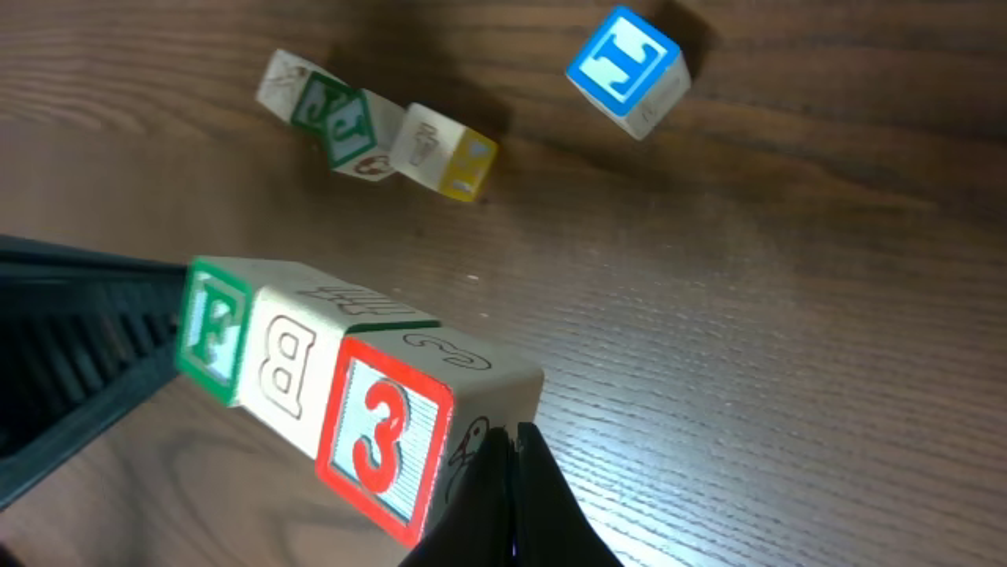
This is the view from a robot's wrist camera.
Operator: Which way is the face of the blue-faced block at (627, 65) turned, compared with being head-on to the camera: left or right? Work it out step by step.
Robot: Normal (right, down, forward): x=-0.46, y=-0.02, z=-0.89
Result: Left.
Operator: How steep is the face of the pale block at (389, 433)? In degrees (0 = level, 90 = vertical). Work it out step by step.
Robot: Normal (right, down, forward): x=-0.51, y=-0.07, z=-0.85
Up: x=-0.45, y=-0.02, z=-0.89
Result: 5 deg.
